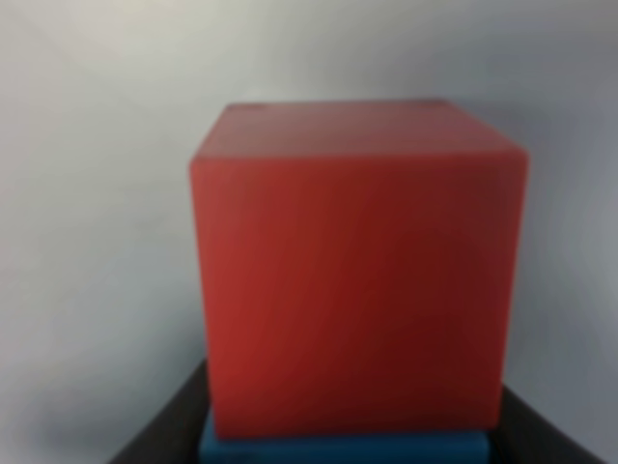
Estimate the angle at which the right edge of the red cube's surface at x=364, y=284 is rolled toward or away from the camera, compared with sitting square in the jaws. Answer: 2 degrees away.
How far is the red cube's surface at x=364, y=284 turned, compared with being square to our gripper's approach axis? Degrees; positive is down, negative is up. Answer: 2
